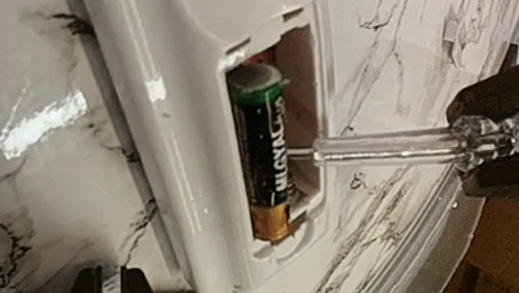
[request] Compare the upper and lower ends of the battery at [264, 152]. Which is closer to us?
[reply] the upper end
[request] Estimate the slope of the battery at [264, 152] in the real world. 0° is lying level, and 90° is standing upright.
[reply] 1°
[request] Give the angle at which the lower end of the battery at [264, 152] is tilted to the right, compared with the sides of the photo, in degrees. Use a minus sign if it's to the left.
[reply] 7
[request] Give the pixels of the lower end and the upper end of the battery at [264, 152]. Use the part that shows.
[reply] [273, 242] and [251, 63]
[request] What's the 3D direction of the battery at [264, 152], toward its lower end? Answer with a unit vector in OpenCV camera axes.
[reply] (0.11, 0.77, 0.63)
